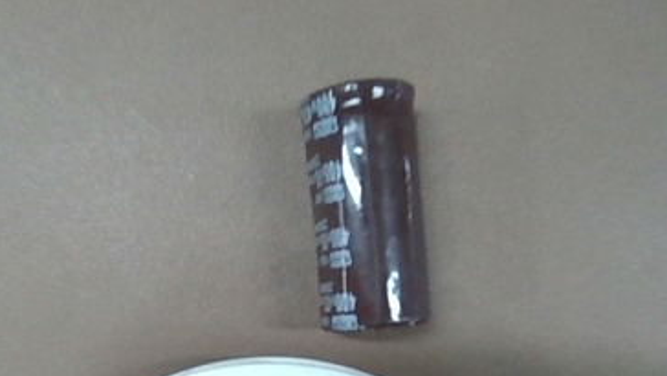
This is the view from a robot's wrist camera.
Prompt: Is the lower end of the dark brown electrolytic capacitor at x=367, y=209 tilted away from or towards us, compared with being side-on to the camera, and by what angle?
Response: towards by 3°

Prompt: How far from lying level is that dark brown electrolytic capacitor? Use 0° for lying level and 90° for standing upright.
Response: 2°

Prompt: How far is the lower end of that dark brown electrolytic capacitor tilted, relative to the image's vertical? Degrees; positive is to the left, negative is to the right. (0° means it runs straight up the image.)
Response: -2

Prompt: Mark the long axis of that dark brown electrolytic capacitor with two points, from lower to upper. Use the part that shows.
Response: x=371, y=329 and x=362, y=80

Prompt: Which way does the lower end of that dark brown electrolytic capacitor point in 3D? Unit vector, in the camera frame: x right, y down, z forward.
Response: (0.06, 0.99, -0.08)

